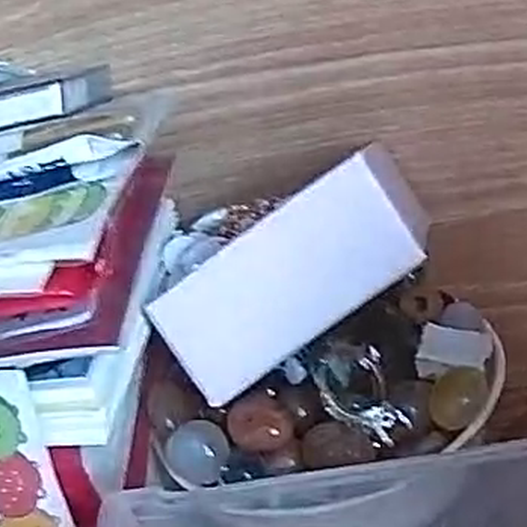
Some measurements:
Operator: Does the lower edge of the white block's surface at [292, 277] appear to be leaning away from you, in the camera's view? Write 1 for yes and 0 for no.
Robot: 1
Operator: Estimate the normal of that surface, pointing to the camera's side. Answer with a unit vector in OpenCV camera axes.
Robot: (-0.13, 0.24, -0.96)
